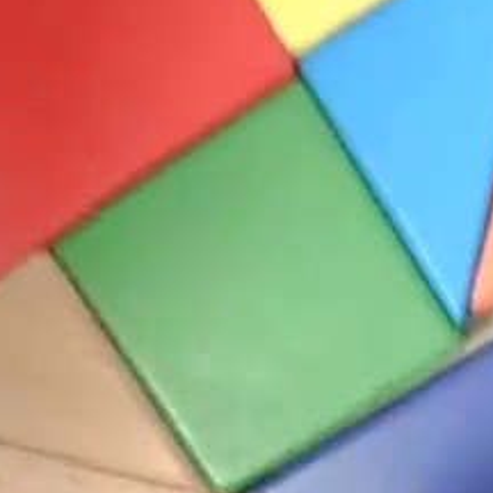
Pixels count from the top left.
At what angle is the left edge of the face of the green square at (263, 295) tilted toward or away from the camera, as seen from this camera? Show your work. Normal (right, down, forward): x=-0.34, y=0.00, z=-0.94
Result: Away from the camera by 19°.
